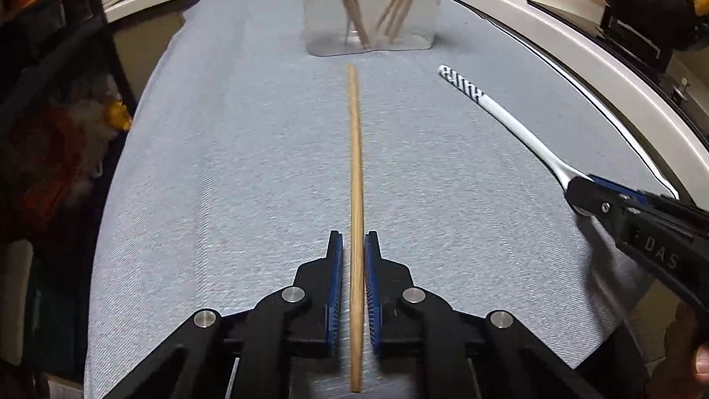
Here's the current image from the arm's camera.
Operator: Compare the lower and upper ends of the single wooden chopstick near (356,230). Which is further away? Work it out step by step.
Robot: Ends: upper (354,65); lower (358,392)
Axis, lower to upper (right, down, forward): x=0.00, y=-0.79, z=0.62
Result: upper
